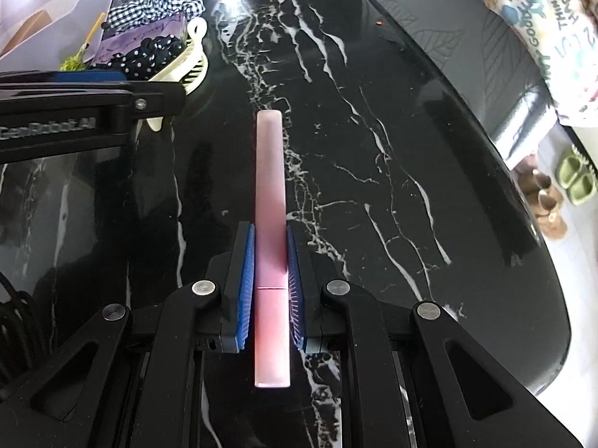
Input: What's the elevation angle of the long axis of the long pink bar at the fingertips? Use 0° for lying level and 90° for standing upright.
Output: 1°
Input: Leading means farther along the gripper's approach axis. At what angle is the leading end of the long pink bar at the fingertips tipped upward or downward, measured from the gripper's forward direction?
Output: 41° upward
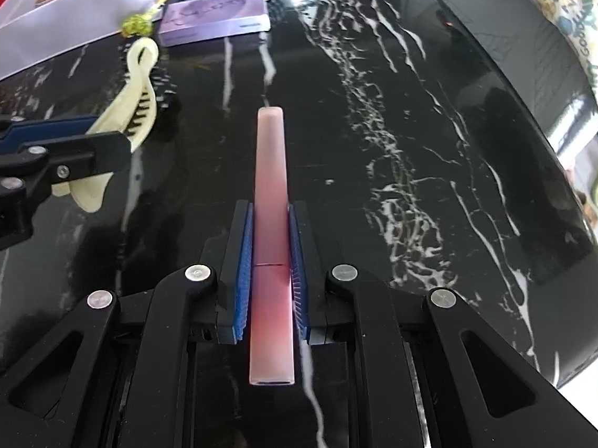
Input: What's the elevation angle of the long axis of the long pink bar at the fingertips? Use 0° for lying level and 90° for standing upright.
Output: 5°
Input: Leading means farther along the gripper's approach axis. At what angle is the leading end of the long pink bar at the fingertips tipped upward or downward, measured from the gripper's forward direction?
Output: 30° upward
